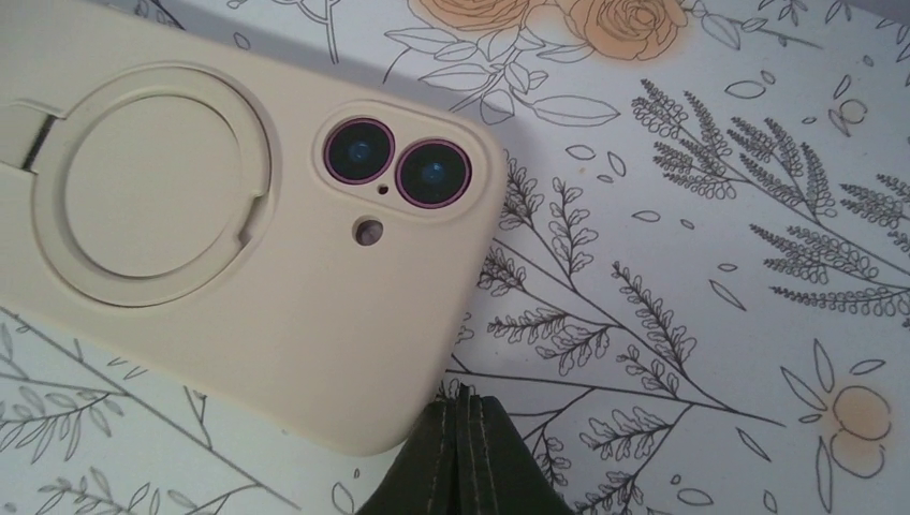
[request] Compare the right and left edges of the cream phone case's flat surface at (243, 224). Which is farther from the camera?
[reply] left
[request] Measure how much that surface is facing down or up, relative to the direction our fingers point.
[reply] up by 36 degrees
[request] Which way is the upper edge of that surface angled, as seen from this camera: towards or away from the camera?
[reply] away
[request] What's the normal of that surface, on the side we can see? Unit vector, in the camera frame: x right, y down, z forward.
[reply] (-0.08, -0.20, -0.98)
